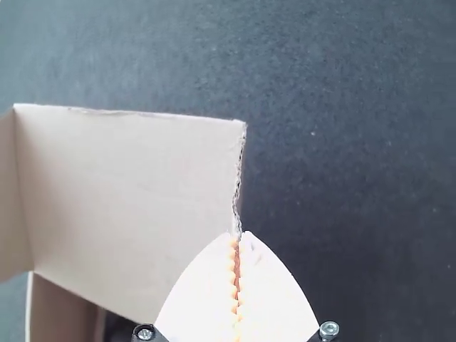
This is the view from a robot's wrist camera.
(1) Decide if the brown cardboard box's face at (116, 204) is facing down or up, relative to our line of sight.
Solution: down
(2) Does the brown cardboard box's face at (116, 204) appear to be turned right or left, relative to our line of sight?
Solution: left
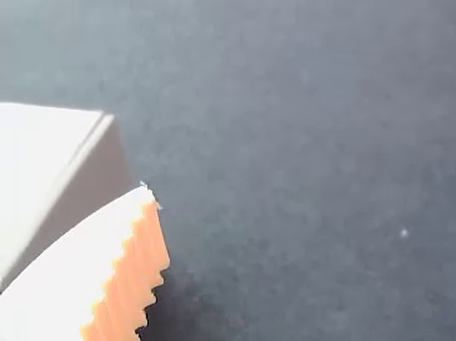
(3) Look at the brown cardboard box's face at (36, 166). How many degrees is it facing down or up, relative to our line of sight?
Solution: 56° up
